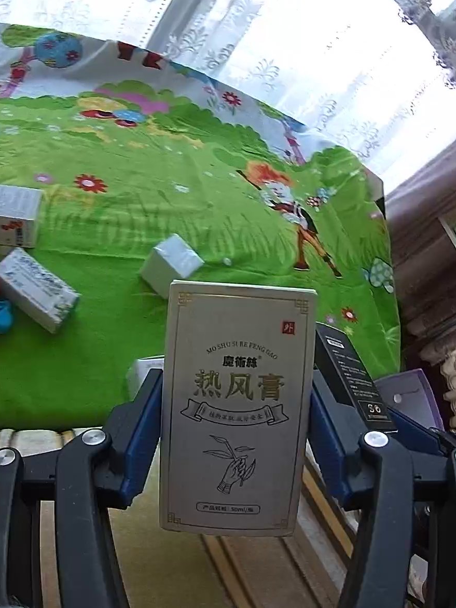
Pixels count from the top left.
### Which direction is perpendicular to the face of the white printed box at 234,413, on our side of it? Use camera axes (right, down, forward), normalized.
(0.00, -0.11, -0.99)

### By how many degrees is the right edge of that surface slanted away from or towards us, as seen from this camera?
1° away.

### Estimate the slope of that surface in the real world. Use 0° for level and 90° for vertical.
39°.

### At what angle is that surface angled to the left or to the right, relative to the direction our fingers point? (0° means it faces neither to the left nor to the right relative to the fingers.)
0°.

